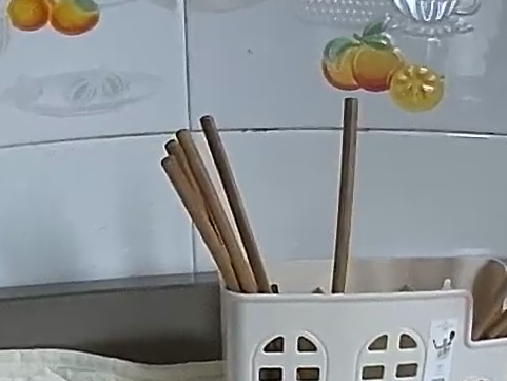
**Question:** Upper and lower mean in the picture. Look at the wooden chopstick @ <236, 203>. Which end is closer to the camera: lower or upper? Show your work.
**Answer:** Ends: upper <205, 114>; lower <266, 293>
Axis, lower to upper (right, down, forward): (-0.31, -0.93, -0.19)
Result: Upper.

